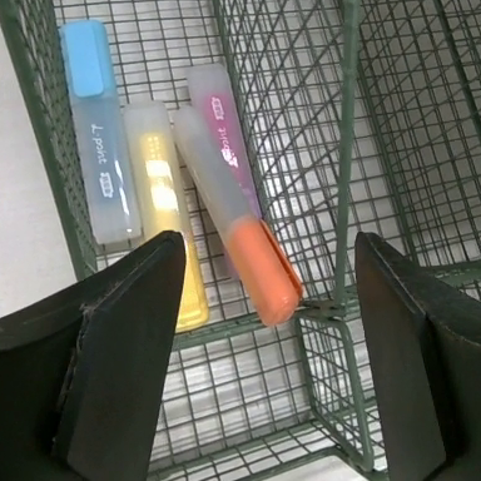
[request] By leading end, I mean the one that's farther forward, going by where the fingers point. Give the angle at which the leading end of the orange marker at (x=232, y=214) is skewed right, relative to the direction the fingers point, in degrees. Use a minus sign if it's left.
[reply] -27
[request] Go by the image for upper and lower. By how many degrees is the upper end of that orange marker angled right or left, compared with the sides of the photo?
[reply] 28 degrees left
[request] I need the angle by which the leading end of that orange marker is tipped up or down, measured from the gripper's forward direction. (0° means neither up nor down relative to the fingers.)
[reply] 3 degrees up
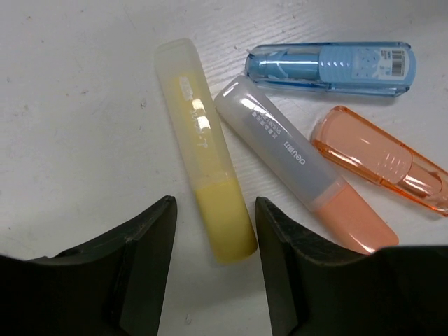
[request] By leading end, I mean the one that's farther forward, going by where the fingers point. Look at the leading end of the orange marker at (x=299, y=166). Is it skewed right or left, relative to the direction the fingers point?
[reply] left
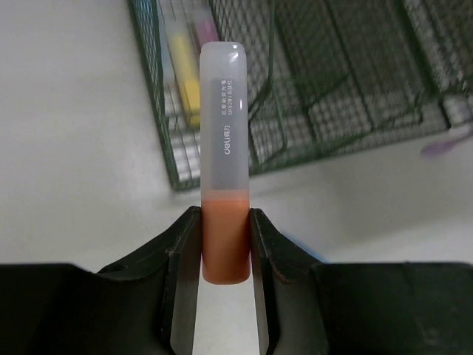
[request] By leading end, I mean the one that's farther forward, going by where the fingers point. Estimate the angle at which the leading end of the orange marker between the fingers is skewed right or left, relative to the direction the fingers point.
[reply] 2 degrees left
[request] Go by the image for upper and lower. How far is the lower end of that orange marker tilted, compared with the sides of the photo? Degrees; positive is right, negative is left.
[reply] 2
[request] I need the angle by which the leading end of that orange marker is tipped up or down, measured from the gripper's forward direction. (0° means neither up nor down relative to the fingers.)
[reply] 32 degrees up
